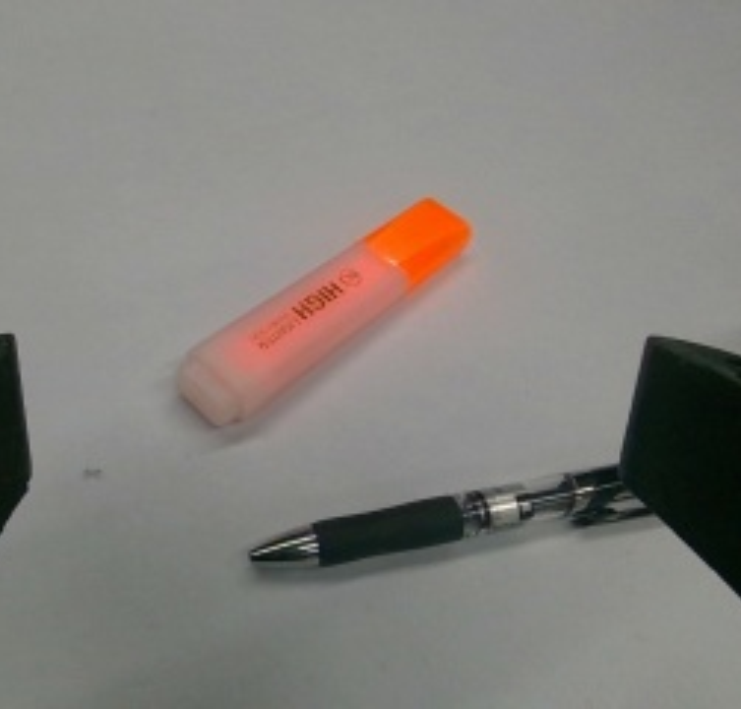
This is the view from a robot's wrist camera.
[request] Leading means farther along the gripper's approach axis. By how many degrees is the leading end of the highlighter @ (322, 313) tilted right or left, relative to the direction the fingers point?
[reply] 48° right
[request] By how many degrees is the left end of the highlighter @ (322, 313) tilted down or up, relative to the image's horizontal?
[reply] 36° down
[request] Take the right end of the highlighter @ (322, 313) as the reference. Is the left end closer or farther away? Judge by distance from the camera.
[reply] Closer
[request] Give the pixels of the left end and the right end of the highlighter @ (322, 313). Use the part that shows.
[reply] (190, 407) and (460, 215)
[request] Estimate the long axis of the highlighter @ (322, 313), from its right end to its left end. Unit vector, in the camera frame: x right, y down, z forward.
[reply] [-0.63, 0.51, -0.59]
